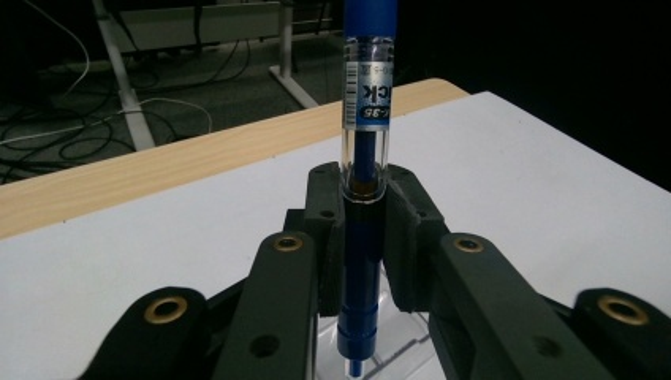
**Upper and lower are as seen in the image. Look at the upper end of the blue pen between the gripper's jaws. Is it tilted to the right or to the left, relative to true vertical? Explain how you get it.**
Ends: upper [372, 0]; lower [356, 378]
Axis, lower to upper (right, down, forward): x=0.02, y=-0.97, z=-0.25
Up: x=0.13, y=-0.72, z=-0.68
Result: to the left

